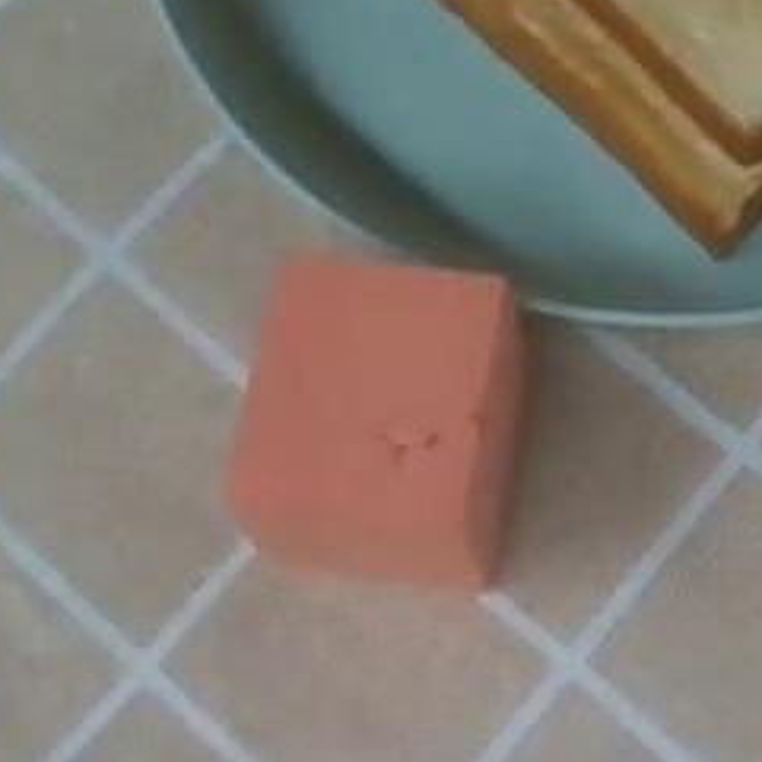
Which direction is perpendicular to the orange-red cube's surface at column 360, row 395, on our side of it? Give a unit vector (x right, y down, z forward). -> x=-0.16, y=-0.34, z=-0.93
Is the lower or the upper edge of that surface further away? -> upper
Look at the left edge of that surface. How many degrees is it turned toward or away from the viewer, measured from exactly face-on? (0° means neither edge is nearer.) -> away by 10 deg
